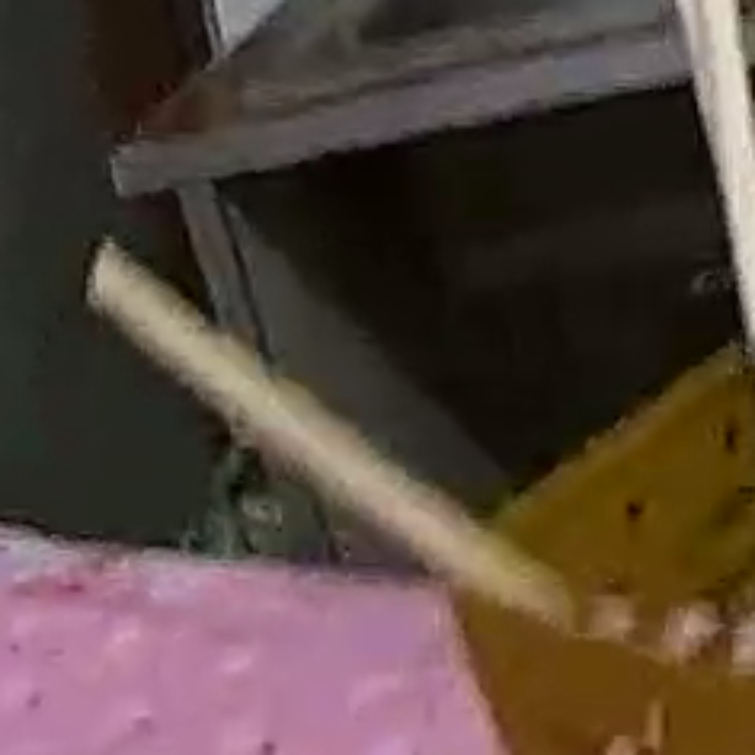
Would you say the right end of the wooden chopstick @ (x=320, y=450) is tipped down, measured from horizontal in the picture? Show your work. Ends: right (x=563, y=623); left (x=88, y=267)
Result: Yes
